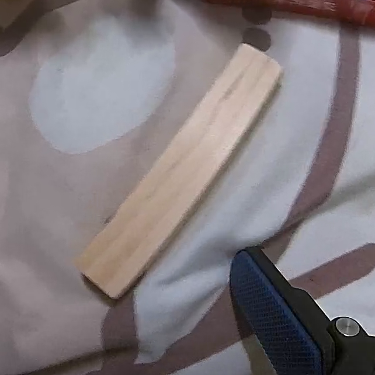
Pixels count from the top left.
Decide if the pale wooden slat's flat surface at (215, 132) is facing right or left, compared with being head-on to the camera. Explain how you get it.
Normal (right, down, forward): x=0.15, y=-0.09, z=-0.98
Result: right

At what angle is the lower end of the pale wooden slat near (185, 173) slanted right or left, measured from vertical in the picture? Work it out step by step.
Ends: lower (93, 285); upper (267, 54)
Result: left by 37°

